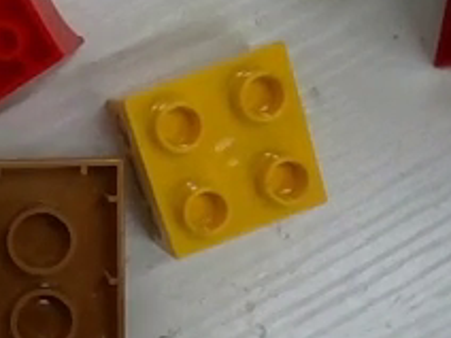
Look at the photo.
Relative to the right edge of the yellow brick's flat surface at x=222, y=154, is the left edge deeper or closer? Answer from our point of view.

closer

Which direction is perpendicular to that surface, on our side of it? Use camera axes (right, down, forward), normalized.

(0.29, 0.08, -0.95)

